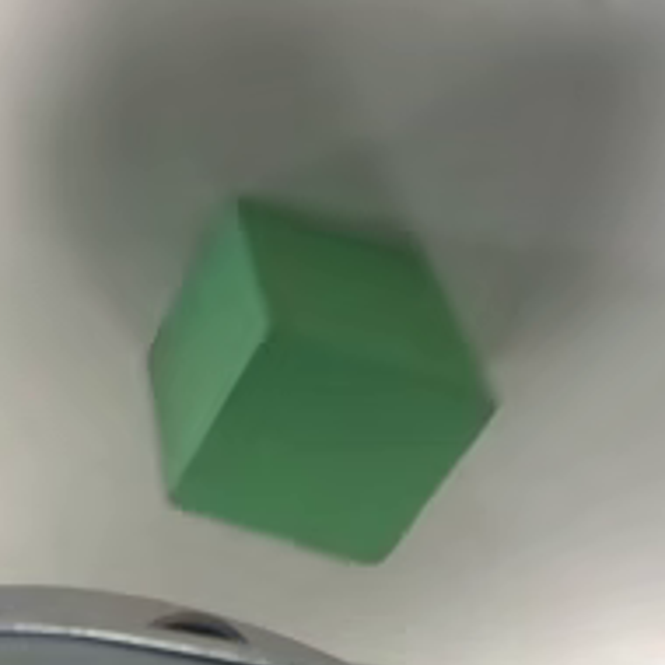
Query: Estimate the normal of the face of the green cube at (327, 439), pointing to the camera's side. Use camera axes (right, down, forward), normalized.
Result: (0.19, 0.56, -0.81)
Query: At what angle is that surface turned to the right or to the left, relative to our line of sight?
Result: 13 deg to the right
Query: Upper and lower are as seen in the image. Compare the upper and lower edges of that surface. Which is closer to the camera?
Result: the upper edge
